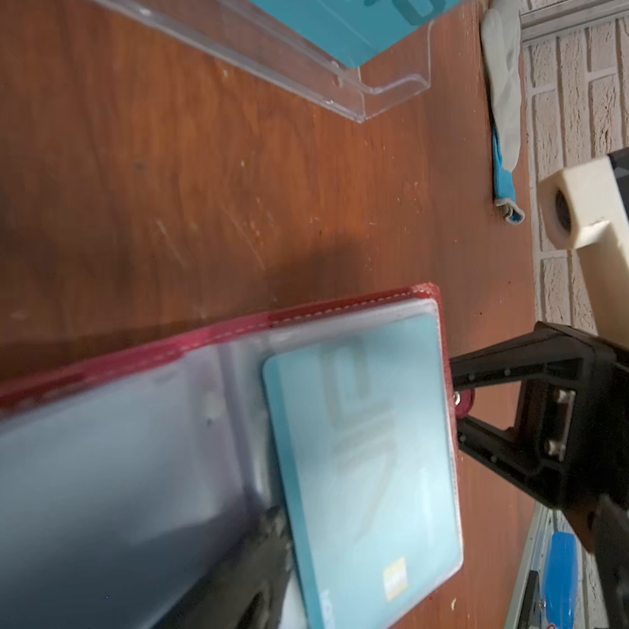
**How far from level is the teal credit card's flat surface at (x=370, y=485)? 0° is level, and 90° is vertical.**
30°

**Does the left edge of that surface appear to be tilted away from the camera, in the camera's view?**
no

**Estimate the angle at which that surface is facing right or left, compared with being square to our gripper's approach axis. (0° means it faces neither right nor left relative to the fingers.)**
41° right

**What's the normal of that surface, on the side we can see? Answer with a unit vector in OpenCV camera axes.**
[0.34, 0.03, -0.94]

